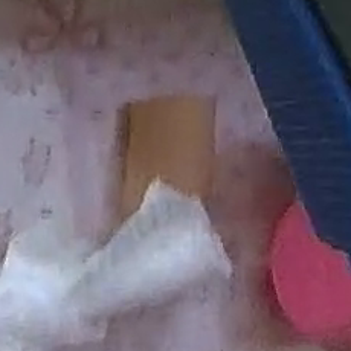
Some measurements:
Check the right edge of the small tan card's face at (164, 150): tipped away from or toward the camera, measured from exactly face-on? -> Away
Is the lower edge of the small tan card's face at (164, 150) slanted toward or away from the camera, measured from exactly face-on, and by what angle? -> 5° toward
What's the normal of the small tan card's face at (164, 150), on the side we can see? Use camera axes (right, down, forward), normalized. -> [0.24, -0.06, -0.97]
